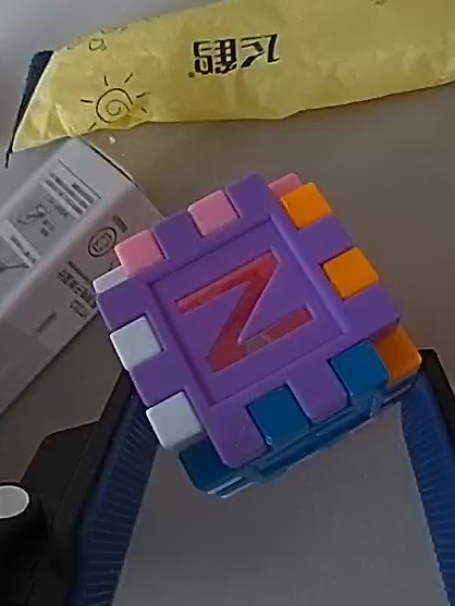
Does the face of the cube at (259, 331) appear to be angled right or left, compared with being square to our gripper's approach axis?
Left.
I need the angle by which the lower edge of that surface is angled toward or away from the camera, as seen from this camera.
Toward by 18 degrees.
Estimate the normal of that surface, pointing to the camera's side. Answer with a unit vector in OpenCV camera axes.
[-0.19, -0.34, -0.92]
